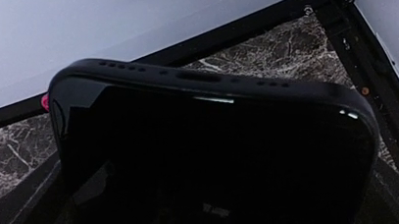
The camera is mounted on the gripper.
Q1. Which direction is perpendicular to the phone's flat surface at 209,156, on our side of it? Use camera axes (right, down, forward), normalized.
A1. (-0.22, 0.50, -0.84)

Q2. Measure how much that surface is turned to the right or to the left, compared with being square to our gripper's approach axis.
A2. To the left by 11°

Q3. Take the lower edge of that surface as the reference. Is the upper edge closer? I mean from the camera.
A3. Yes

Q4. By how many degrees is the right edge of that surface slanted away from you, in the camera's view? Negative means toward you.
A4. -14

